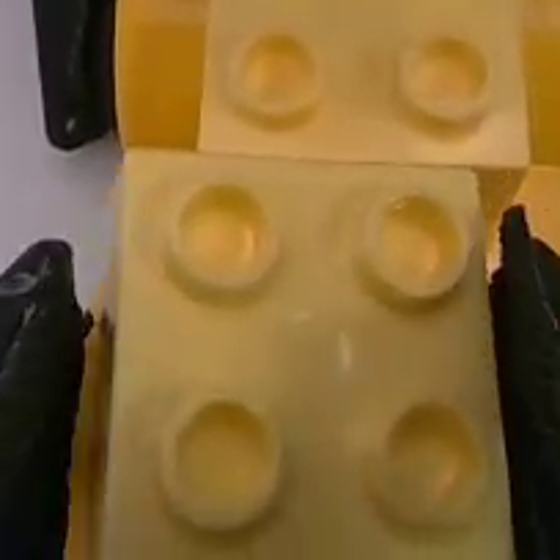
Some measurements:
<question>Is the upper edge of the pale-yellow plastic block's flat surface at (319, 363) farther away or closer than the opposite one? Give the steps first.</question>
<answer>Normal (right, down, forward): (0.01, -0.22, -0.98)
Result: farther away</answer>
